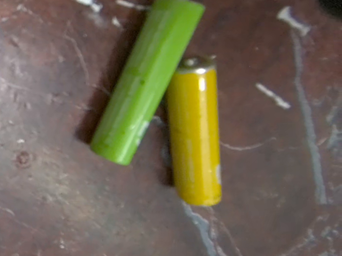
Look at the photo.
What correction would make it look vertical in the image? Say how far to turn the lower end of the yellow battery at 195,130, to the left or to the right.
Turn it left by 3°
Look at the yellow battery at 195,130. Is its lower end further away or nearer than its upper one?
Further away
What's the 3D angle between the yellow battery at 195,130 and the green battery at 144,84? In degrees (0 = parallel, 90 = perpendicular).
36°
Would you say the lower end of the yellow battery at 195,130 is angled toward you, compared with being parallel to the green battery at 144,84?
Nope
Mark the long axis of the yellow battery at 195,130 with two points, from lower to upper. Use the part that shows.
199,205 and 191,57
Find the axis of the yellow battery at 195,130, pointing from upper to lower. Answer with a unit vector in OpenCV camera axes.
(0.03, 0.86, 0.50)
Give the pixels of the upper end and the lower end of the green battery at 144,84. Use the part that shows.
187,0 and 105,158
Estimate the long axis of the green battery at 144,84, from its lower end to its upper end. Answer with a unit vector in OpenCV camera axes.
(0.43, -0.90, -0.08)
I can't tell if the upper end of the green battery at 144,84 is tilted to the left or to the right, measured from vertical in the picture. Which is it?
Right
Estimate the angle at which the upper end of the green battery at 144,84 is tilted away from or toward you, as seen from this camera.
Toward by 1°
